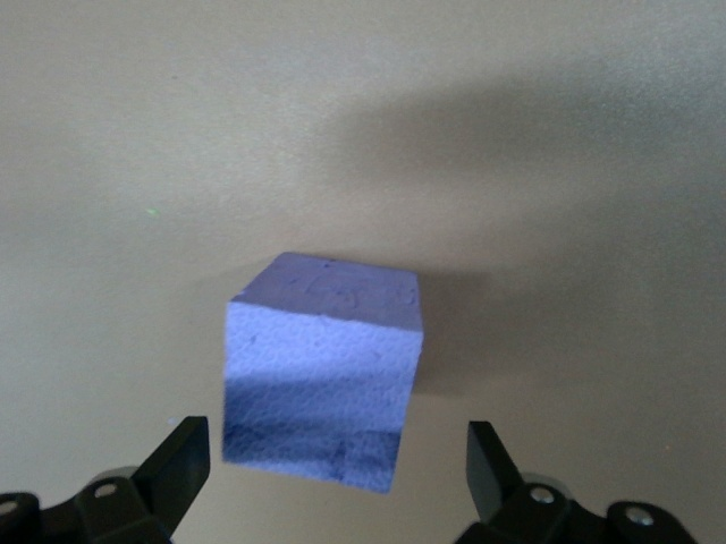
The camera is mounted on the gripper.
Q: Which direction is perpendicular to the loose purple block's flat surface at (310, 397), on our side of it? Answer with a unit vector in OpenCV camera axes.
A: [-0.11, 0.28, -0.95]
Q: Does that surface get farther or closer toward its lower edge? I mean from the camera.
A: Farther
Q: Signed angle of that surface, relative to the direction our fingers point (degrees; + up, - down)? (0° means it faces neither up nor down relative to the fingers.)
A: -12
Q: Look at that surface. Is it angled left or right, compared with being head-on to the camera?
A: Left
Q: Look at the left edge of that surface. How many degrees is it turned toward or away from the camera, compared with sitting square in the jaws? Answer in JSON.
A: {"direction": "away", "degrees": 6}
